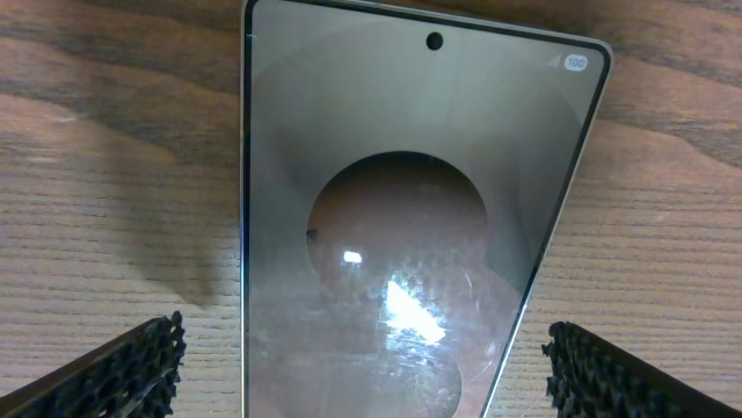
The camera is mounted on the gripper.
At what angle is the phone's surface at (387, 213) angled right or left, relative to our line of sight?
8° right
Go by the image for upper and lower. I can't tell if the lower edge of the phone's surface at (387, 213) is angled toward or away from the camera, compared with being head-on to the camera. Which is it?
Away from the camera
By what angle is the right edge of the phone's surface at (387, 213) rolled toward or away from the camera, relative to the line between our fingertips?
5° away from the camera
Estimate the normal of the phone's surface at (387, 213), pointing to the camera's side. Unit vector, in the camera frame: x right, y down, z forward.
x=0.08, y=0.41, z=-0.91
